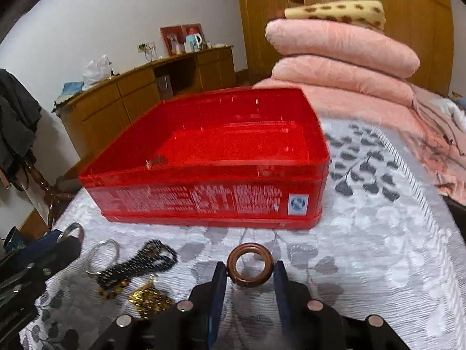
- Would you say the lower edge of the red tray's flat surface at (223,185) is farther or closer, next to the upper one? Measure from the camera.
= Farther
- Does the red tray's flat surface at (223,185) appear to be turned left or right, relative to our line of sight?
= Left
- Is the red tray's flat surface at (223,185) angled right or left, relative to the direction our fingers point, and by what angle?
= Left by 8 degrees
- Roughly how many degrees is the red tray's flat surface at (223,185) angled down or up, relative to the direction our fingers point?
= Down by 34 degrees
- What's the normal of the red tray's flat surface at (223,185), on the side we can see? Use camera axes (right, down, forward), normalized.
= x=-0.17, y=0.59, z=-0.79
